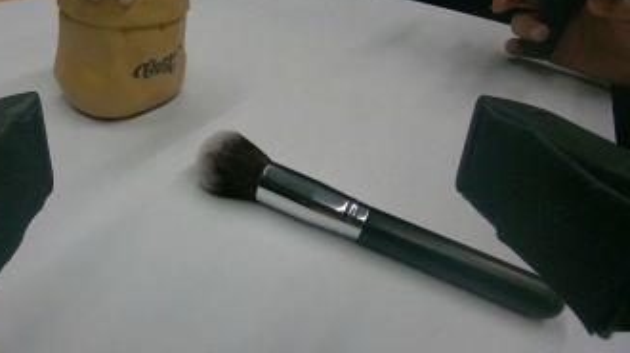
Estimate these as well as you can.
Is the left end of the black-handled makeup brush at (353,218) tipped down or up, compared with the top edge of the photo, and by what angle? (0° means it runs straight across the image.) 24° up
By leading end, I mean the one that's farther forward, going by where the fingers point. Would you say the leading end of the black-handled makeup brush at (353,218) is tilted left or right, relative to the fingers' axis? Left
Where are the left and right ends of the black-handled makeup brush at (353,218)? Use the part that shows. (198,151) and (562,309)
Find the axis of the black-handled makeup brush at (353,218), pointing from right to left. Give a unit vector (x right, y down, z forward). [-0.92, -0.38, 0.05]
